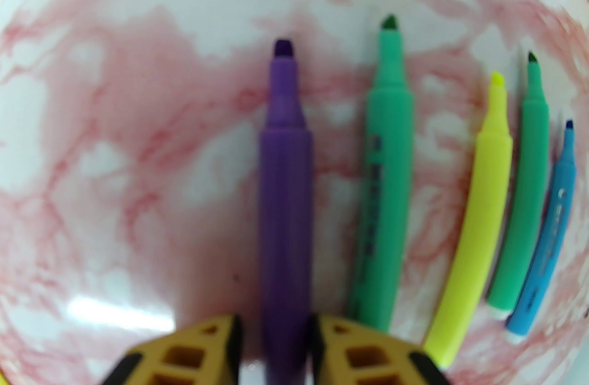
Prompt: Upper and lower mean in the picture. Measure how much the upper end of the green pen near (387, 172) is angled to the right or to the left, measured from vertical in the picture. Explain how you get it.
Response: Ends: upper (386, 15); lower (366, 329)
Result: Right by 4 deg

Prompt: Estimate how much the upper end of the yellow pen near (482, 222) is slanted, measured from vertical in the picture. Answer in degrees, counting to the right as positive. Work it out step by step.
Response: Ends: upper (498, 72); lower (430, 364)
Result: 13

